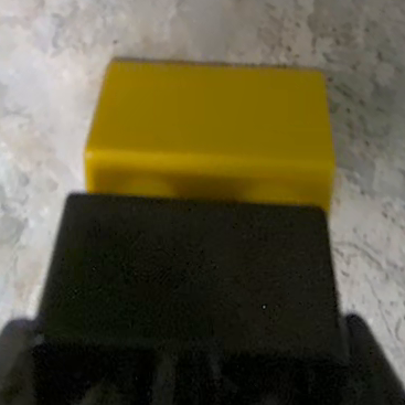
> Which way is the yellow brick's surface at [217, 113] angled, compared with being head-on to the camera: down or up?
up
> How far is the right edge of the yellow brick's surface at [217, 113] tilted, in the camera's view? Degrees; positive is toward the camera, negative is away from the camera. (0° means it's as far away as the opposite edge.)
-4
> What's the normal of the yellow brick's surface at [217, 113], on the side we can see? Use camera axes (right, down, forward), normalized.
x=0.05, y=-0.54, z=-0.84
